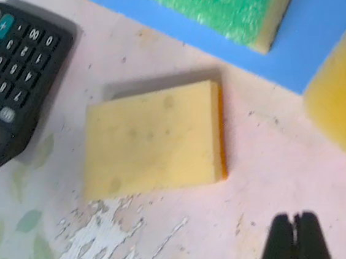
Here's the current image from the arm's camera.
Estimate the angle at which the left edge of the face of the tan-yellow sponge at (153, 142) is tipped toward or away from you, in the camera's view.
35 degrees away
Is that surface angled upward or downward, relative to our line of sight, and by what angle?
2 degrees up
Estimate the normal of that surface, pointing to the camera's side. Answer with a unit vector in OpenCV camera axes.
(-0.55, -0.05, -0.84)
